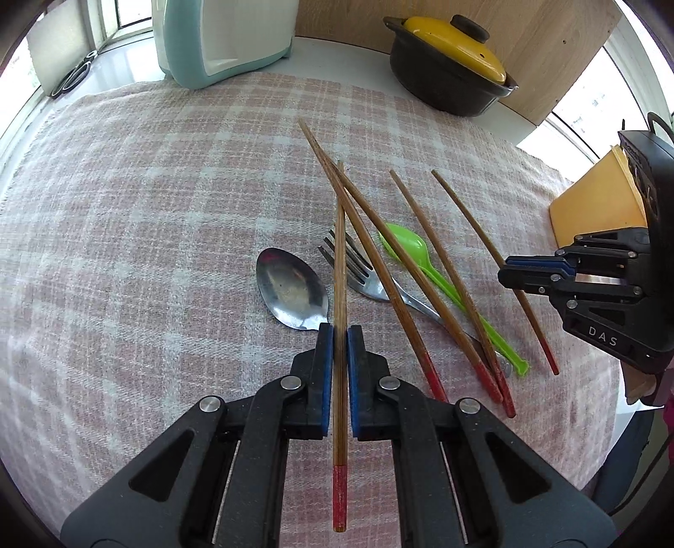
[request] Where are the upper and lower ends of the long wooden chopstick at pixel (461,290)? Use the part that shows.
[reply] (390,169) and (513,417)
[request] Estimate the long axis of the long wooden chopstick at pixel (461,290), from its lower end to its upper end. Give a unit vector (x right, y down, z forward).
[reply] x=-0.43, y=-0.88, z=0.21
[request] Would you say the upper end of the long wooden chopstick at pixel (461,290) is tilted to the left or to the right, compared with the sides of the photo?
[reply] left
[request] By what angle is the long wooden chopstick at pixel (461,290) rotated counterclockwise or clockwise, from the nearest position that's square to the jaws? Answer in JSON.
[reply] {"direction": "CCW", "degrees": 29}
